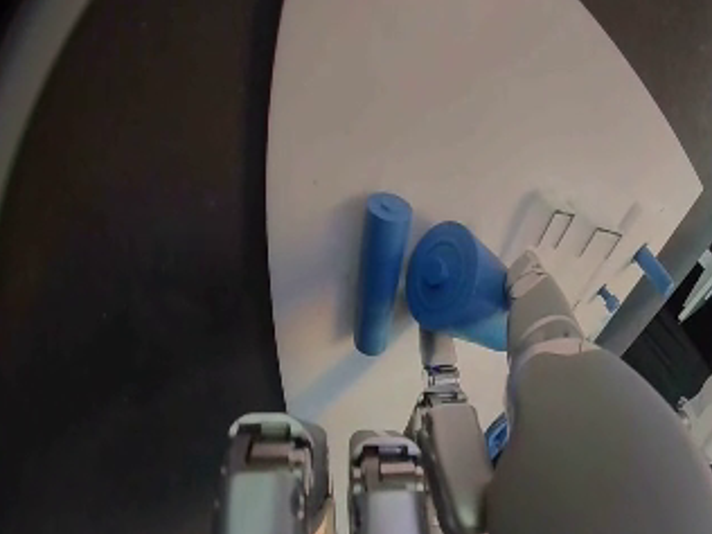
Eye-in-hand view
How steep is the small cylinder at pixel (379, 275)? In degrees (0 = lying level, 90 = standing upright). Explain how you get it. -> Ends: upper (390, 194); lower (371, 355)
Axis, lower to upper (right, down, forward): x=0.06, y=-0.81, z=-0.59
Up: x=0.34, y=0.57, z=-0.75
Result: 0°
